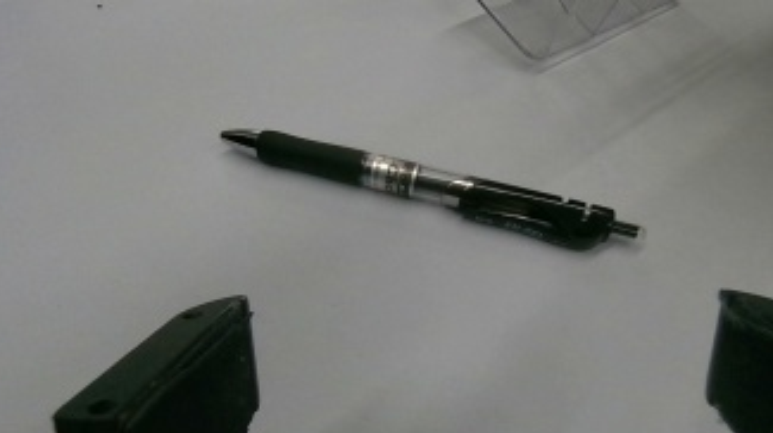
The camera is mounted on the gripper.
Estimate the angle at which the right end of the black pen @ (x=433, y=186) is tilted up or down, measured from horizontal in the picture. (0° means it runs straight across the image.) down by 14°
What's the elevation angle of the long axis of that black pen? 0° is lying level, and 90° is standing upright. 0°
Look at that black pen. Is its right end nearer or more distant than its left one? nearer
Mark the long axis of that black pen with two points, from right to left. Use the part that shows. (x=639, y=239) and (x=222, y=132)
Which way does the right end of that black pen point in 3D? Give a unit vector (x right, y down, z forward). x=0.94, y=0.25, z=-0.24
